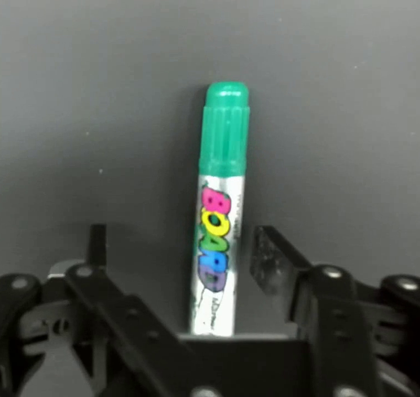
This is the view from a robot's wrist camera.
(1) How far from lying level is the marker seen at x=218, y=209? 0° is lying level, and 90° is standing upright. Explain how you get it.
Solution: Ends: upper x=228, y=81; lower x=209, y=336
Axis, lower to upper (right, down, forward): [0.06, -0.97, -0.23]
Up: [0.22, 0.32, -0.92]
Result: 5 deg
